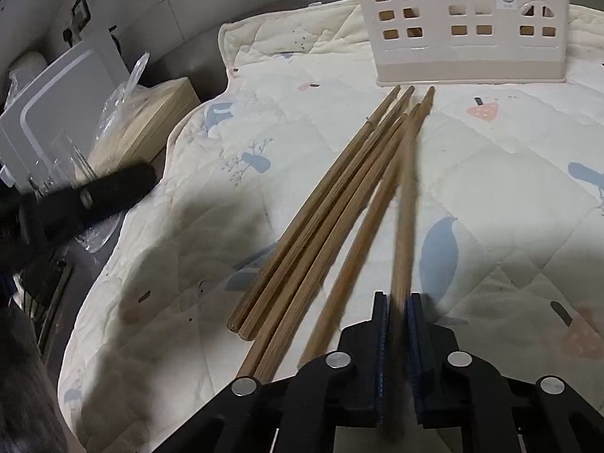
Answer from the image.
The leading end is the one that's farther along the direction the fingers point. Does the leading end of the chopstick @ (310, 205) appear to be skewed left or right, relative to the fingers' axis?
right
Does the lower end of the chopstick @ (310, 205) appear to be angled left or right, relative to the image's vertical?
left
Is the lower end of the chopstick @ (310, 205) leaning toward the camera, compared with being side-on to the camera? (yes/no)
yes
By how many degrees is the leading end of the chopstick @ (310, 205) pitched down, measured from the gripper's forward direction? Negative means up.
-38
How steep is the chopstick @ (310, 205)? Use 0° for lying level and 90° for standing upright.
1 deg
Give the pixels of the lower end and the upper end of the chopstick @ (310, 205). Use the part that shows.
(231, 331) and (401, 87)
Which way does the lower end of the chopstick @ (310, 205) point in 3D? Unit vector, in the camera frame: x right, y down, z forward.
(-0.51, 0.75, -0.43)
